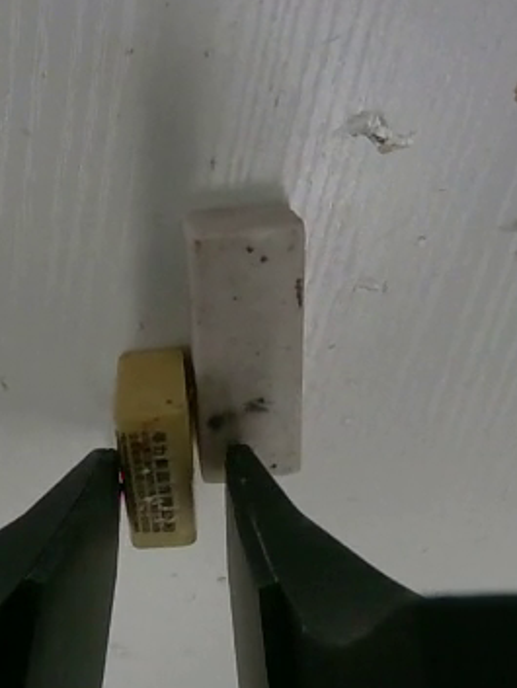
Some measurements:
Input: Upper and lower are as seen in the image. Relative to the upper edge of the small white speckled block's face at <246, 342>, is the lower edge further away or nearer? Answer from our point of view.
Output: Further away
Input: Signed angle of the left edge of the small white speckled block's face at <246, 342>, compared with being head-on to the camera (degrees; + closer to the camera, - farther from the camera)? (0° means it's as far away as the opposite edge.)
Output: 10
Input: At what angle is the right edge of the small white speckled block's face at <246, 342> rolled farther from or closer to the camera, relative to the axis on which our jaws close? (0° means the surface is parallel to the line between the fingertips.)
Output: Farther by 6 degrees
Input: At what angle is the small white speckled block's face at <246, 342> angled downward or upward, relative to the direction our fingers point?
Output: Up by 23 degrees
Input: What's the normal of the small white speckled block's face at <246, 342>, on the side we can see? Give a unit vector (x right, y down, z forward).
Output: [0.18, 0.42, -0.89]
